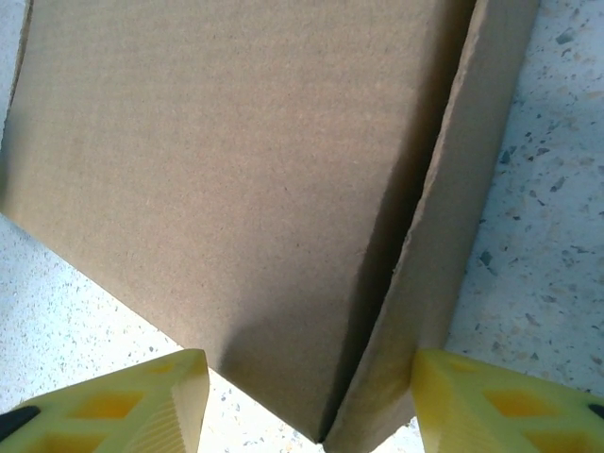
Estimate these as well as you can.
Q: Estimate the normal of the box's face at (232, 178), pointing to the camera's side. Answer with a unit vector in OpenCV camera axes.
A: x=-0.60, y=-0.10, z=-0.80
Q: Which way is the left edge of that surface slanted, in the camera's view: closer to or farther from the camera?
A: farther
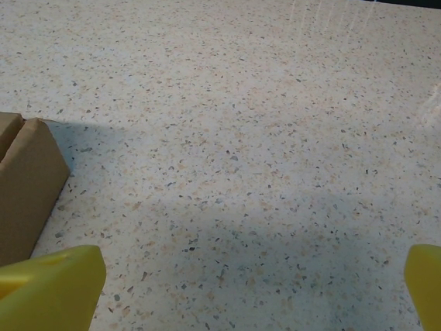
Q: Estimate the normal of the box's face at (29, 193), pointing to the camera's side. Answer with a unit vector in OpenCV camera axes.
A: x=0.99, y=0.11, z=-0.01
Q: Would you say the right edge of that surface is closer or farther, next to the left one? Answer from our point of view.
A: farther
